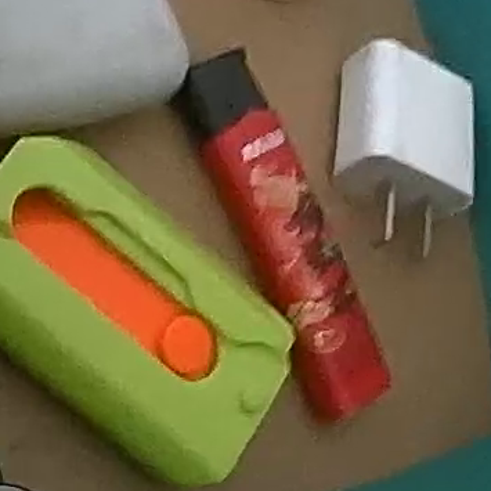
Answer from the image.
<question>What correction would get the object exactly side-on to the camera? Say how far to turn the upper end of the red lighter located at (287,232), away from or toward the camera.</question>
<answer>Turn it 4 deg away from the camera.</answer>
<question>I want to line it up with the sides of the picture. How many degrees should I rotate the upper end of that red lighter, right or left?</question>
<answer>Turn it 25 deg right.</answer>
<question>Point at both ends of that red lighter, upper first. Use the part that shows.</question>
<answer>(198,61) and (363,408)</answer>
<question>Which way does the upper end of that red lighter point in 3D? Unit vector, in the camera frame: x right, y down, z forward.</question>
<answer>x=-0.45, y=-0.89, z=-0.05</answer>
